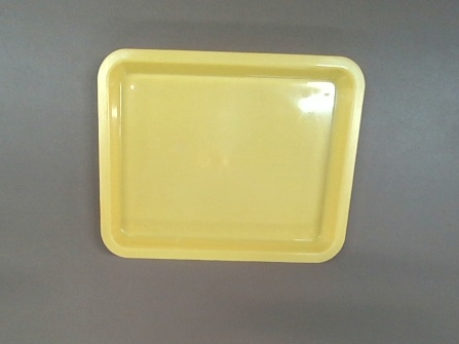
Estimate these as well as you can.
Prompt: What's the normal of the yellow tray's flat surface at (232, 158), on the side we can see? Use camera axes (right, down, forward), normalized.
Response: x=0.11, y=0.06, z=-0.99

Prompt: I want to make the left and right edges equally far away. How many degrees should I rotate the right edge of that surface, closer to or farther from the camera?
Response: Turn it 7 degrees closer to the camera.

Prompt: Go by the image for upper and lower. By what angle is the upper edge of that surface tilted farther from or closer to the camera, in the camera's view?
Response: 2 degrees closer.

